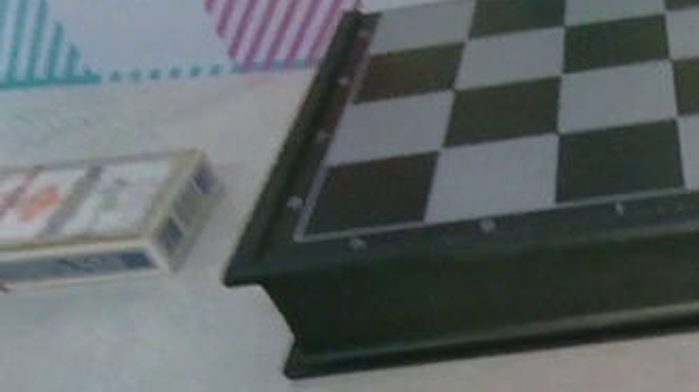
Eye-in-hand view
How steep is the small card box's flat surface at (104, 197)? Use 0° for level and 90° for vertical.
2 degrees

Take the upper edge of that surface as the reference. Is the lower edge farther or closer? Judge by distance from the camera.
closer

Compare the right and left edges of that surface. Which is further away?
the left edge

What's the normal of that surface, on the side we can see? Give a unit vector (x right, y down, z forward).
[-0.34, -0.79, -0.51]

